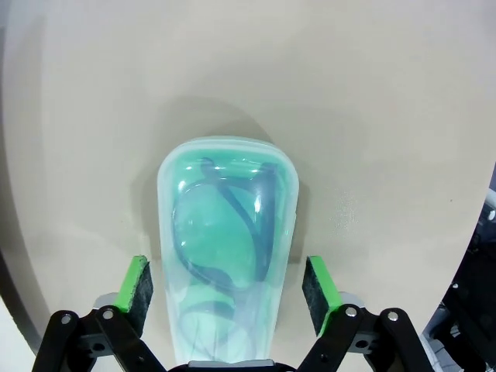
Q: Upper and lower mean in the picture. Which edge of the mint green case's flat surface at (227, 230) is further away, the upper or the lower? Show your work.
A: Normal (right, down, forward): [0.05, 0.20, -0.98]
Result: Lower
